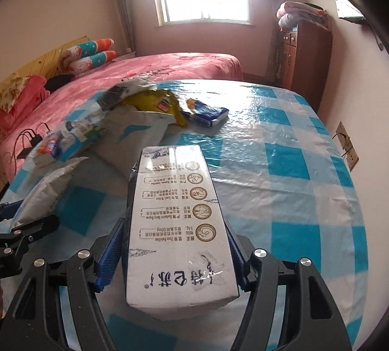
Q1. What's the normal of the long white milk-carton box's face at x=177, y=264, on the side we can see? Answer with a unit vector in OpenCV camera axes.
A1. [0.04, -0.76, -0.65]

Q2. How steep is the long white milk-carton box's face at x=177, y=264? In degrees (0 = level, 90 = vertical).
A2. 10 degrees

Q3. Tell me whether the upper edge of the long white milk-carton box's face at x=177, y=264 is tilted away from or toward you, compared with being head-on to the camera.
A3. away

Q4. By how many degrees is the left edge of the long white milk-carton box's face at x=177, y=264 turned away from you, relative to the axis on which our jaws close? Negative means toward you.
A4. 3

